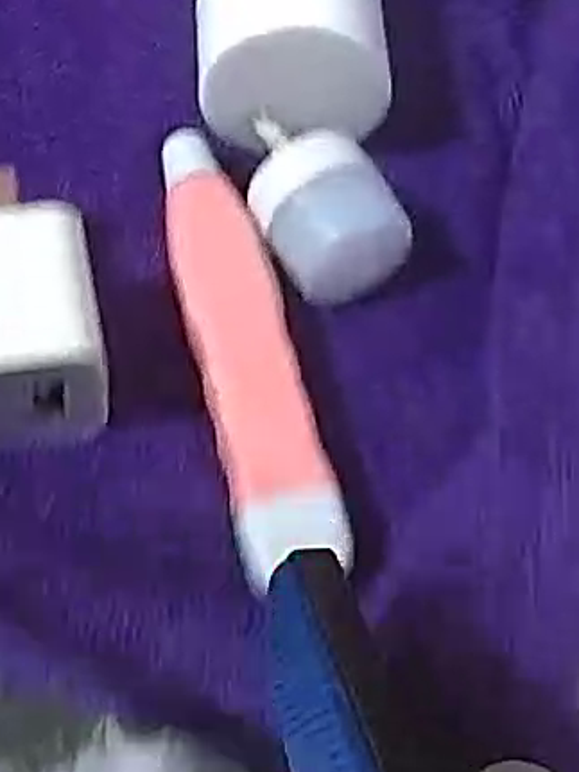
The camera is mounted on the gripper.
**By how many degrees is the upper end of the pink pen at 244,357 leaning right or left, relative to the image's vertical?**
Left by 15 degrees.

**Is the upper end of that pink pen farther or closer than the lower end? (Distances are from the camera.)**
Farther.

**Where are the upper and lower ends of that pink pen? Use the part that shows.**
181,132 and 303,582

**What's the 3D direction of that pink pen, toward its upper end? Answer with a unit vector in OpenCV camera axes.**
(-0.25, -0.86, 0.45)

